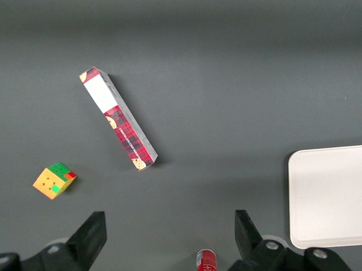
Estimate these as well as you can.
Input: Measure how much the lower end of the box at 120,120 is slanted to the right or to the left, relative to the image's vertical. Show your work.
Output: Ends: lower 148,166; upper 90,68
Result: Right by 31 degrees
